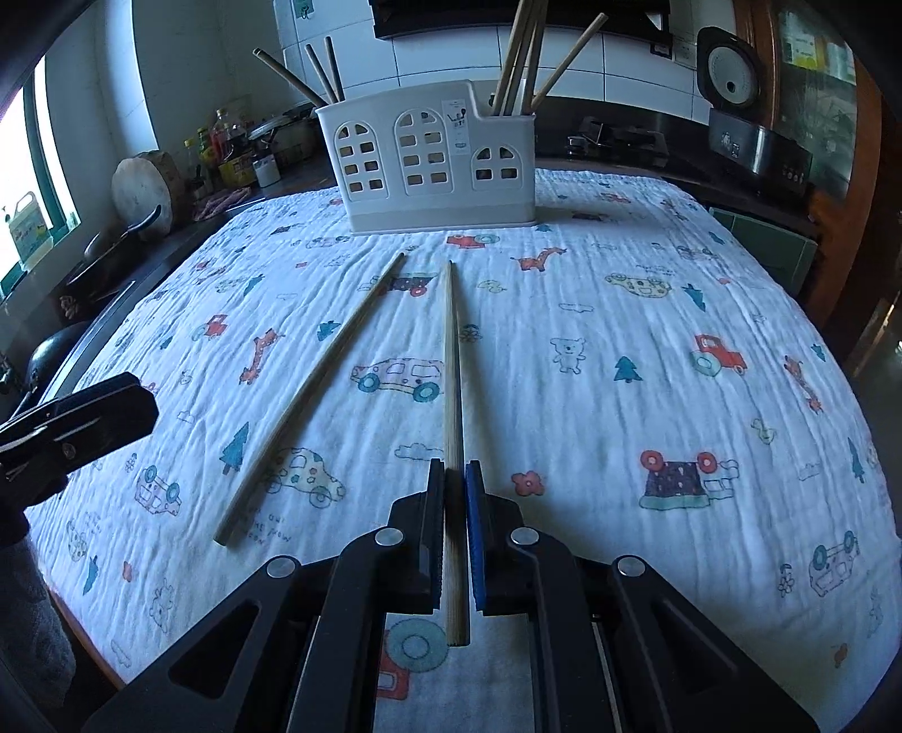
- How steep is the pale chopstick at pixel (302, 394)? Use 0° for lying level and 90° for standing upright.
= 0 deg
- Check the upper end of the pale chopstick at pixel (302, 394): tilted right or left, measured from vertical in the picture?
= Right
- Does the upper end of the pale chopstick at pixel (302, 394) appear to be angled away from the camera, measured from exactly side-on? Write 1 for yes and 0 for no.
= 1
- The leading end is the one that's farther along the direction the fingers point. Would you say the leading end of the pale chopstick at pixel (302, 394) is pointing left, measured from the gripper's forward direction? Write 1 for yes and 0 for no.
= 0
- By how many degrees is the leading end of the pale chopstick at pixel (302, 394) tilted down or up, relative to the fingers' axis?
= 36 deg up
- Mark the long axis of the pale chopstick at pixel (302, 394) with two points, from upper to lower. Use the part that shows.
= (405, 255) and (217, 543)
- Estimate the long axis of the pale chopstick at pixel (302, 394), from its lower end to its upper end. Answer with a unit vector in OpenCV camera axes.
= (0.30, -0.71, 0.64)
